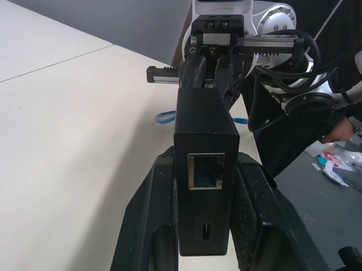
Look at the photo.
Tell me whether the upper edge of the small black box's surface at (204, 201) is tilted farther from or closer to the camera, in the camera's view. closer
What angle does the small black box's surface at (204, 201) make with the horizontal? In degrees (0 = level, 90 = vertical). 80°
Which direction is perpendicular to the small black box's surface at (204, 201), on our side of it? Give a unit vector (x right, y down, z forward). x=-0.07, y=0.36, z=-0.93
